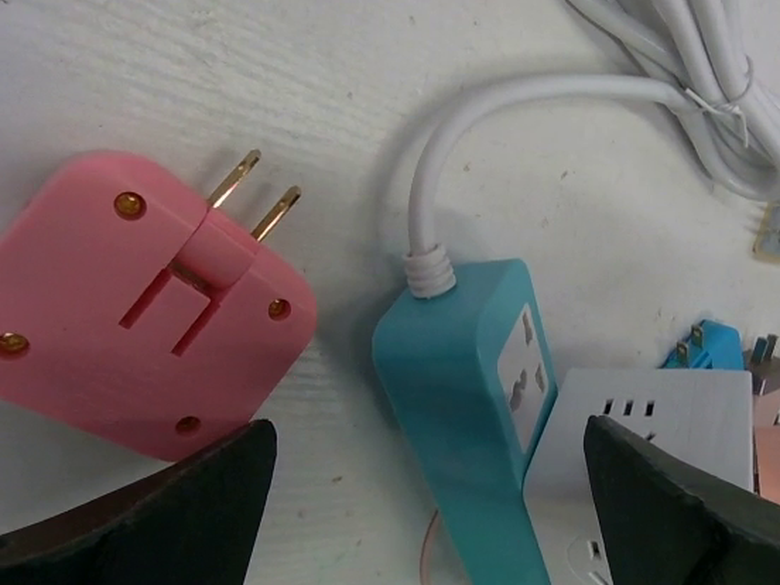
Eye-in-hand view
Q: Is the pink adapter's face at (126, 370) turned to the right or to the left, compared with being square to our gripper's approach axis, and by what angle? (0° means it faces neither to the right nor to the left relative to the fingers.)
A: 34° right
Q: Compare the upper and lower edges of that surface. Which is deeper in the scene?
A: lower
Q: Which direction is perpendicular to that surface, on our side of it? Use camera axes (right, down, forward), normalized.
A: (0.43, 0.31, -0.85)
